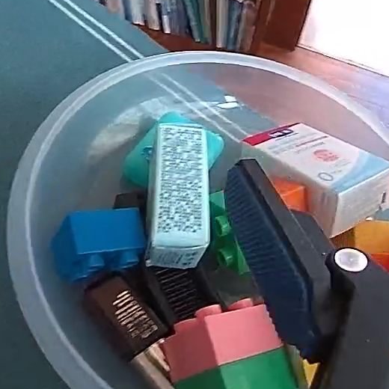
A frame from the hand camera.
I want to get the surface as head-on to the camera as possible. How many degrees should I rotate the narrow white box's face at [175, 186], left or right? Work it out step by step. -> Normal (right, down, forward): [0.23, -0.53, -0.82]
Result: turn it left by 13 degrees
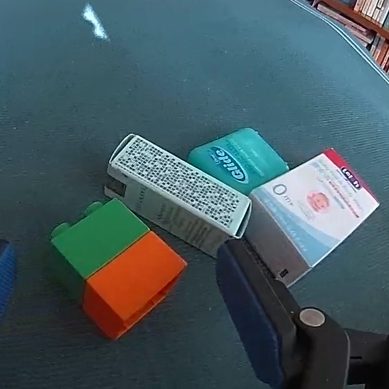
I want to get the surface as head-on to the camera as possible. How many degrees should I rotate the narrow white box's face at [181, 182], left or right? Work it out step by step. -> Normal (right, down, forward): [0.29, -0.57, -0.77]
Result: turn it left by 19 degrees
